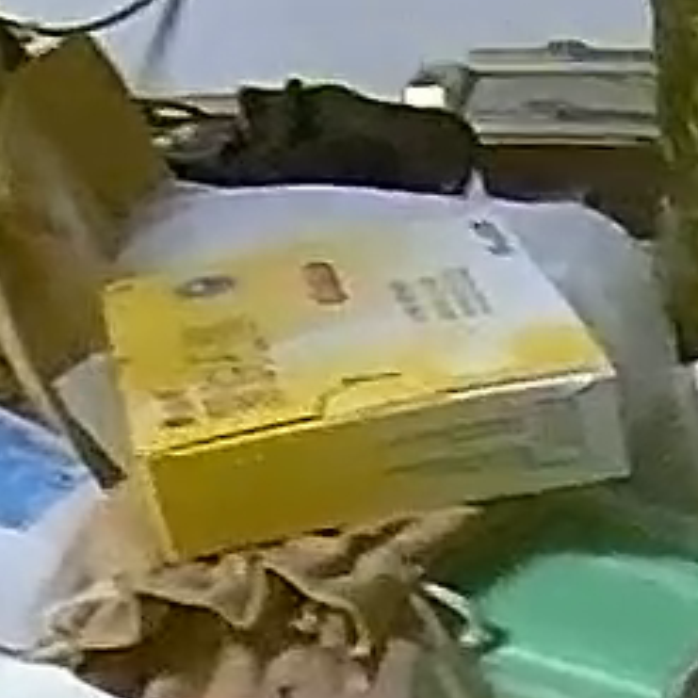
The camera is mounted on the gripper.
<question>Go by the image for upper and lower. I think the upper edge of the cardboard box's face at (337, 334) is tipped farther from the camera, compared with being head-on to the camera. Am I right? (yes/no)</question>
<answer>yes</answer>
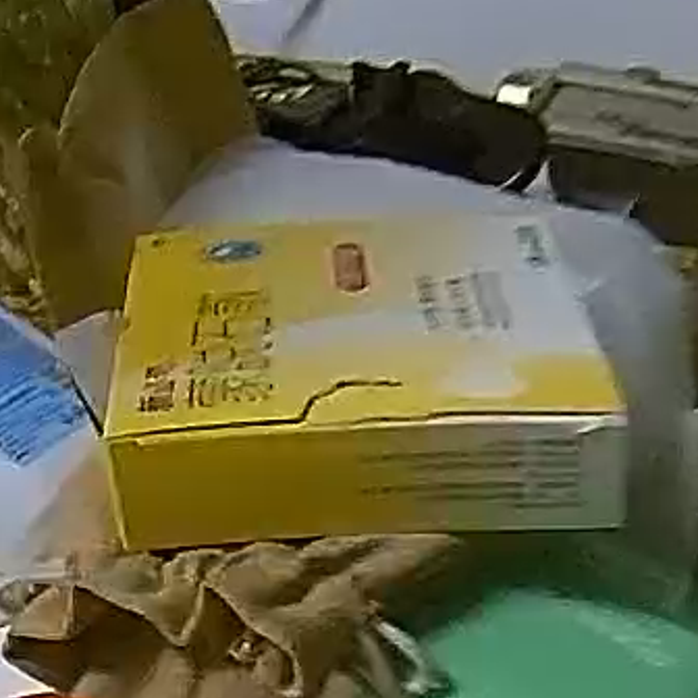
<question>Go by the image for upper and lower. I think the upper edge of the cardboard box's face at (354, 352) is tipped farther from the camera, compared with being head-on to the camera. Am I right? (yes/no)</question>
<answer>yes</answer>
